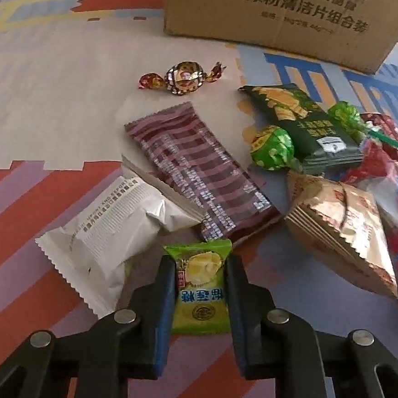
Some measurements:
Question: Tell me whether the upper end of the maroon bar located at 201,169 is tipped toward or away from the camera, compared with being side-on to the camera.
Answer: away from the camera

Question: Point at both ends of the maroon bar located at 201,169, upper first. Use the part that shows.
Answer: 145,105 and 256,234

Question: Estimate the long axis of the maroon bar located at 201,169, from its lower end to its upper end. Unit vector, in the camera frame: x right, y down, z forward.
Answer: x=-0.60, y=-0.74, z=0.32

